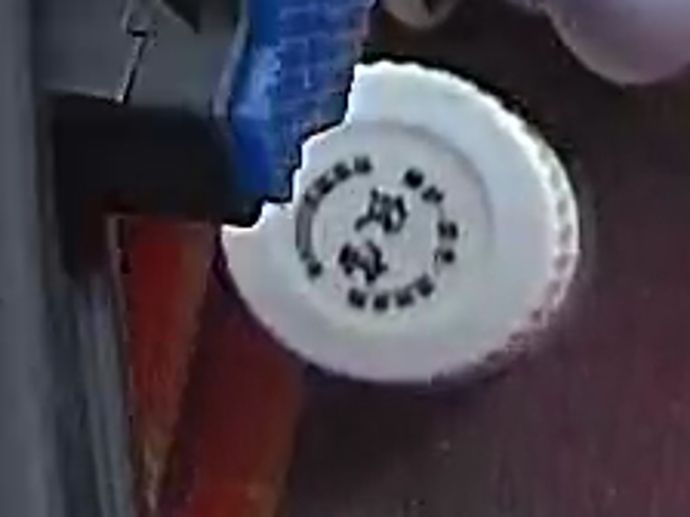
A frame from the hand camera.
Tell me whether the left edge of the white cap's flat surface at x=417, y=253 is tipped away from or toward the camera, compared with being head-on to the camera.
Away
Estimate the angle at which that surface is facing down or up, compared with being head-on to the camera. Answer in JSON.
{"direction": "up", "degrees": 3}
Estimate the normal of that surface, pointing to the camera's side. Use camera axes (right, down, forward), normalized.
[-0.26, -0.05, -0.96]
